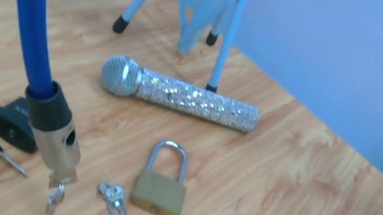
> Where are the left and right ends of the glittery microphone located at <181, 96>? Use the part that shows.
<102, 69> and <257, 124>
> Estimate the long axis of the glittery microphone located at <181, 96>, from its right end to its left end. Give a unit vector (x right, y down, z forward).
(-0.88, -0.30, -0.37)
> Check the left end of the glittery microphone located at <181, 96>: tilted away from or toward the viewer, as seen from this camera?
toward the viewer
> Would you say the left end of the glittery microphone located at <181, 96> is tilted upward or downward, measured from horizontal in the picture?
upward
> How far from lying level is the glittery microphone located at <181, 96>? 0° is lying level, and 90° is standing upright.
3 deg
